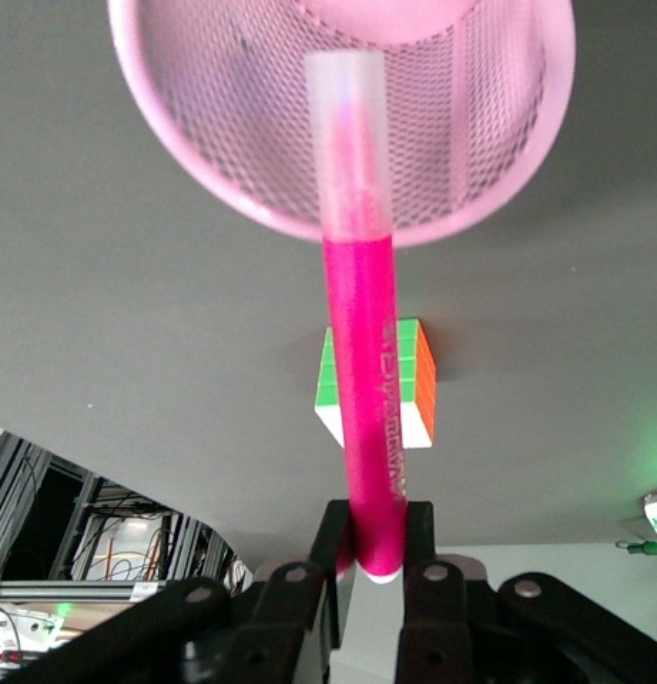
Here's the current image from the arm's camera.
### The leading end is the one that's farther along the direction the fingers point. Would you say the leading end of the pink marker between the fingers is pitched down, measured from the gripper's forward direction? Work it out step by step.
Ends: lower (380,582); upper (345,50)
Axis, upper to lower (right, down, forward): x=0.08, y=0.94, z=0.33
Fingers: x=0.16, y=-0.08, z=0.98
Result: yes

